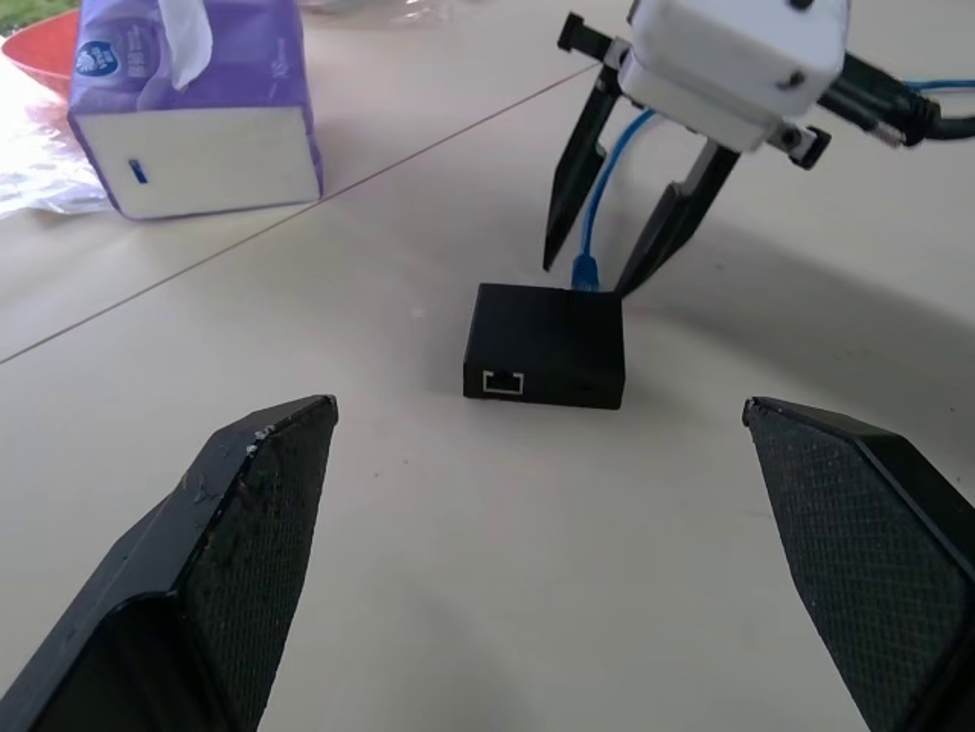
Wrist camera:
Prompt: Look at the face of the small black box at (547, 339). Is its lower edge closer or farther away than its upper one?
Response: Closer.

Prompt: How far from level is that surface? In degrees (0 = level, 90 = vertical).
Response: 2 degrees.

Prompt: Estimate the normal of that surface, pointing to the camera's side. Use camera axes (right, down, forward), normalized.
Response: [0.01, -0.63, -0.78]

